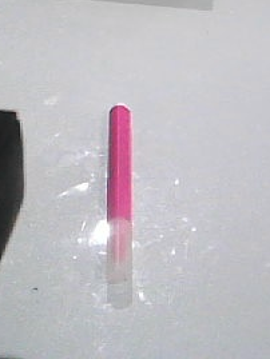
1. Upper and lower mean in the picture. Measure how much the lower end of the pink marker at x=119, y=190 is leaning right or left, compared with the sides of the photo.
0 deg
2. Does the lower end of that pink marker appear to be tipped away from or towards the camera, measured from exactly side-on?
towards
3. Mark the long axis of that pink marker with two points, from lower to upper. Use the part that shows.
x=119, y=282 and x=119, y=104
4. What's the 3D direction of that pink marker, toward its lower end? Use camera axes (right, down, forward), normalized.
[0.03, 0.90, -0.43]
